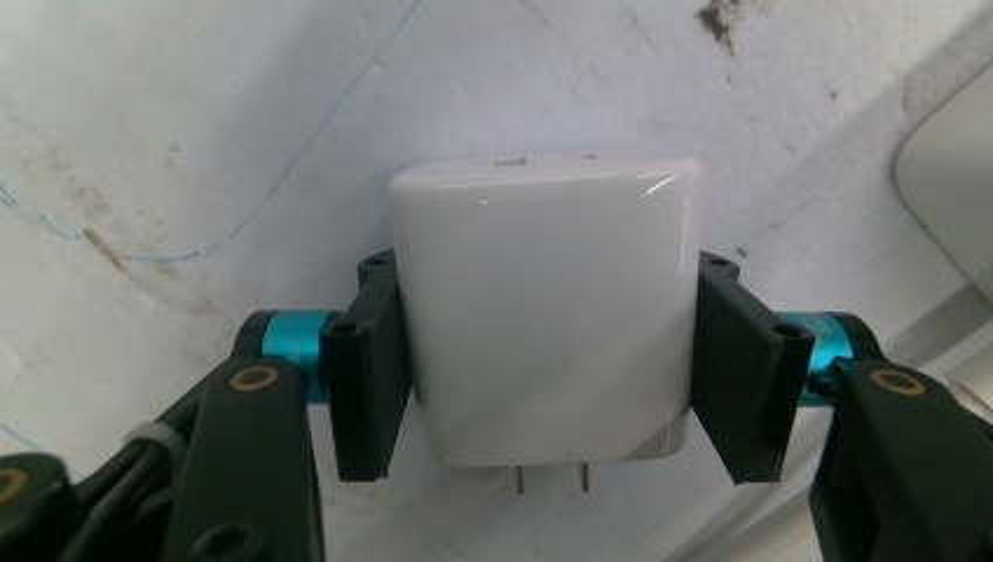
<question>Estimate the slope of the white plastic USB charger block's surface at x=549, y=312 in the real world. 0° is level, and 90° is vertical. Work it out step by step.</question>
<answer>Normal (right, down, forward): x=-0.01, y=0.33, z=-0.94
Up: x=-0.03, y=0.32, z=-0.95
Result: 1 degree</answer>
